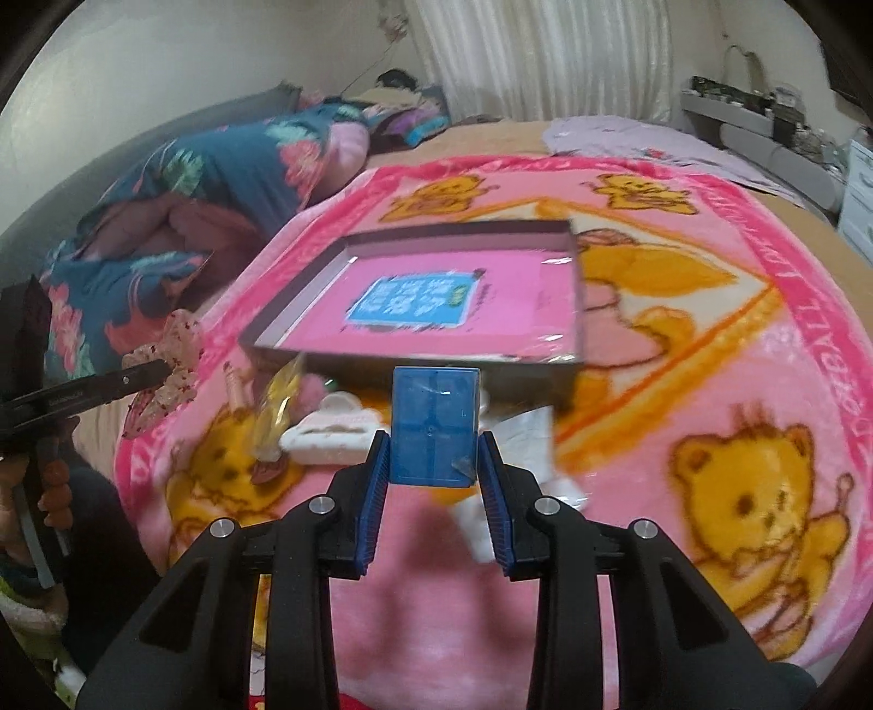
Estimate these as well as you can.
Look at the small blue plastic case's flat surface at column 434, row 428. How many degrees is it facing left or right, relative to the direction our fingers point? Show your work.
Normal (right, down, forward): [-0.11, -0.15, -0.98]
Fingers: [-0.01, -0.24, 0.97]
Result: left by 8 deg

